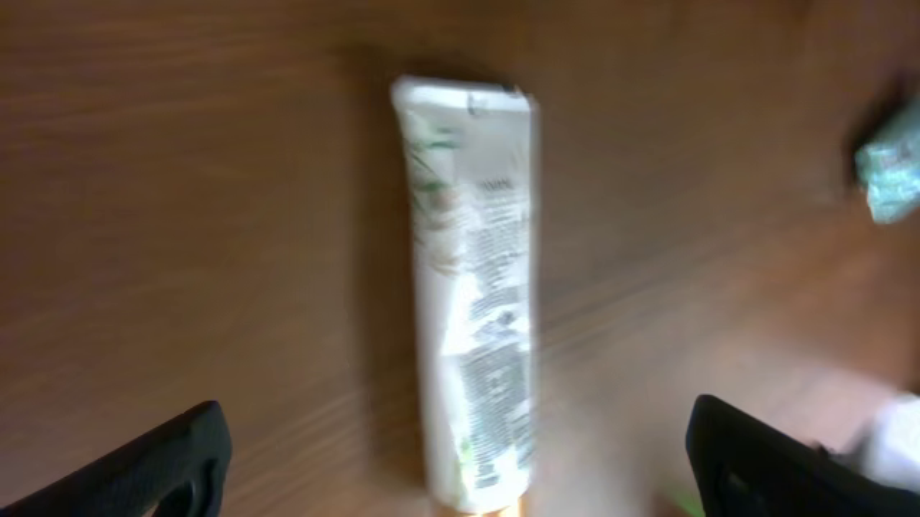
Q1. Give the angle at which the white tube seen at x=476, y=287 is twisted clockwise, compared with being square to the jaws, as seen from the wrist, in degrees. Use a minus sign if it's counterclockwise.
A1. -2

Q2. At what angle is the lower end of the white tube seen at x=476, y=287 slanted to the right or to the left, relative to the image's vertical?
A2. right by 1°

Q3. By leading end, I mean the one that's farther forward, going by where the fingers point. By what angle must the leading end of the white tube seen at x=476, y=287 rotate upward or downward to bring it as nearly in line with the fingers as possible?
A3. turn it down by 72°

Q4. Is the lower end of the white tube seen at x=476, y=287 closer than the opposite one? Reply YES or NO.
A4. NO

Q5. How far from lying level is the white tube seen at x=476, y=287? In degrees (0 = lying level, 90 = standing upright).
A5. 8°

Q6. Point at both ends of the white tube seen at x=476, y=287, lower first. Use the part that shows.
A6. x=481, y=511 and x=471, y=75

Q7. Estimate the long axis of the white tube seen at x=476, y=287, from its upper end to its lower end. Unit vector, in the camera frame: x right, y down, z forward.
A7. [0.03, 0.99, 0.13]

